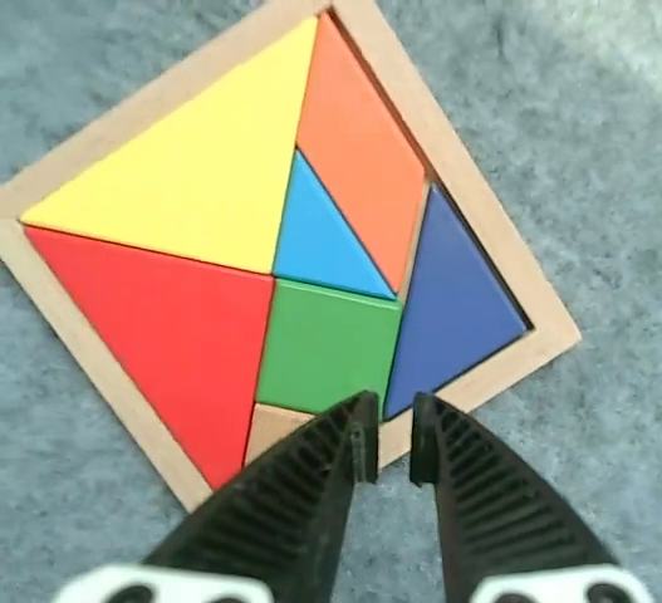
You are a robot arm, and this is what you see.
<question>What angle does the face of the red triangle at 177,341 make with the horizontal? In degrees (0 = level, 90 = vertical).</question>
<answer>2°</answer>
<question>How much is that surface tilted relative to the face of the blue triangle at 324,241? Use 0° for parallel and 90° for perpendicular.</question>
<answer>1°</answer>
